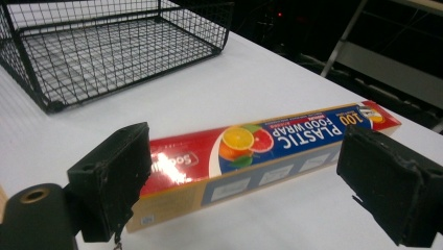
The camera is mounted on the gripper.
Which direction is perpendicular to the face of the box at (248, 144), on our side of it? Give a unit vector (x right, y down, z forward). [0.20, -0.71, -0.68]
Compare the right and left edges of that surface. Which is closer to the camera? the left edge
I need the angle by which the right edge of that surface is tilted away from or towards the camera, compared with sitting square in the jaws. 11 degrees away from the camera
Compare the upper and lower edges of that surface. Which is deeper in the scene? the upper edge
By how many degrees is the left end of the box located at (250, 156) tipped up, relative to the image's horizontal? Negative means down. -20
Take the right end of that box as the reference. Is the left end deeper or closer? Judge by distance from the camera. closer
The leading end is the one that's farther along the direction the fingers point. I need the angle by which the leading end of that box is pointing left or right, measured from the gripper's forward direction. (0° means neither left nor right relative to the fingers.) 60 degrees right
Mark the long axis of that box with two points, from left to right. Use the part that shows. (120, 203) and (391, 105)
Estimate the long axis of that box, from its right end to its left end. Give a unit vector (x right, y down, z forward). [-0.86, 0.23, -0.45]
